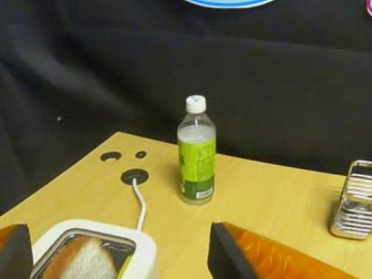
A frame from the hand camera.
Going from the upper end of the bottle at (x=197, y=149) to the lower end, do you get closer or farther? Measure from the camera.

Farther.

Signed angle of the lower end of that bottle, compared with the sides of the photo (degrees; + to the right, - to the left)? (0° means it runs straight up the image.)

1

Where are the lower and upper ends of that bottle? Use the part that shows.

(x=197, y=204) and (x=195, y=95)

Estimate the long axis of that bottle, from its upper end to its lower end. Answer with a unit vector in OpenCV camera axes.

x=0.03, y=0.92, z=0.40

